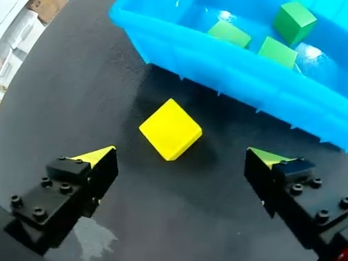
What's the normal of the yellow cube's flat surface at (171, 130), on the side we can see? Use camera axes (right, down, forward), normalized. x=-0.19, y=-0.13, z=-0.97
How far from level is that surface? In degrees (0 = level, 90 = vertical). 1 degree.
